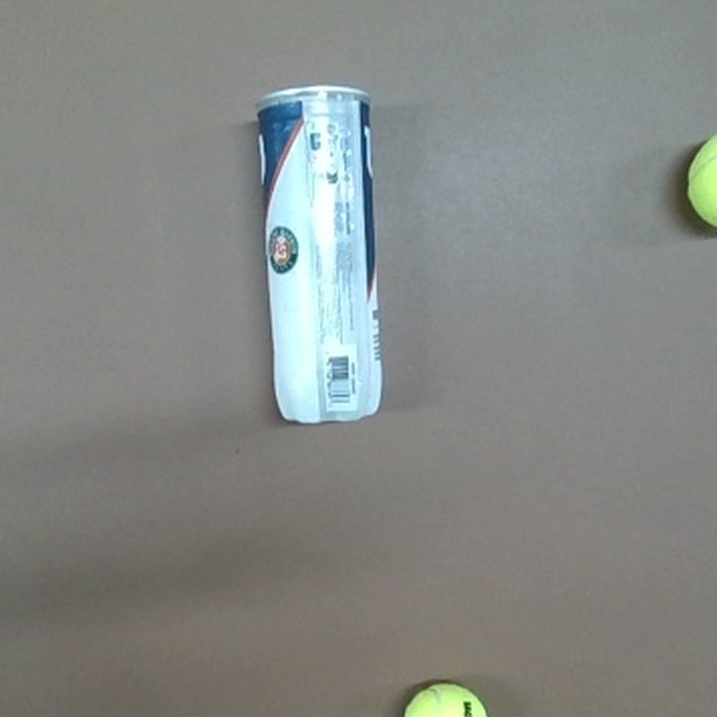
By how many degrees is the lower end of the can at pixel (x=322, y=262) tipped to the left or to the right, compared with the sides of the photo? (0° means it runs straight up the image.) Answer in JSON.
{"direction": "right", "degrees": 3}
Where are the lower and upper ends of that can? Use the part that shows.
(x=331, y=421) and (x=311, y=86)
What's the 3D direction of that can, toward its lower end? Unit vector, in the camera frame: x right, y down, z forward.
x=0.05, y=1.00, z=0.07
